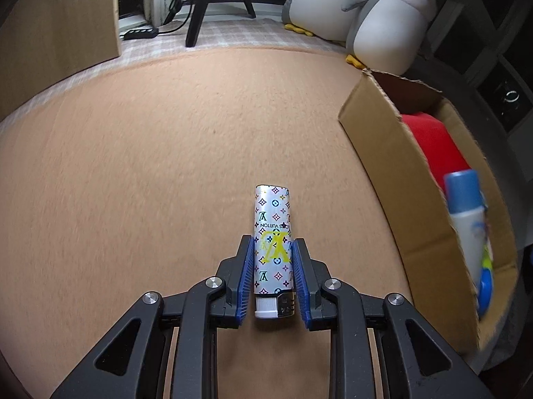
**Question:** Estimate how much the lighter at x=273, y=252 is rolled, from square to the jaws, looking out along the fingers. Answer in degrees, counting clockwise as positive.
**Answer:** -1

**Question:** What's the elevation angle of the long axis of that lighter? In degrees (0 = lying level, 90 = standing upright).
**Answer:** 2 deg.

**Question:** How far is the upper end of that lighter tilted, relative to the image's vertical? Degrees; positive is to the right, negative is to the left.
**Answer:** -1

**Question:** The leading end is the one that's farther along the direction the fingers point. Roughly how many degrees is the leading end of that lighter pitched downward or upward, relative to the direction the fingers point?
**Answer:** 46 deg up.

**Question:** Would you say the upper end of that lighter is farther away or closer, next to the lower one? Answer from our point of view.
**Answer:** Farther away.

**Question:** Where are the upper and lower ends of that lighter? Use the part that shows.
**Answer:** x=272, y=184 and x=274, y=318

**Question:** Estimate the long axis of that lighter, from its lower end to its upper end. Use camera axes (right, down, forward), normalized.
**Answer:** (0.00, -0.90, 0.43)

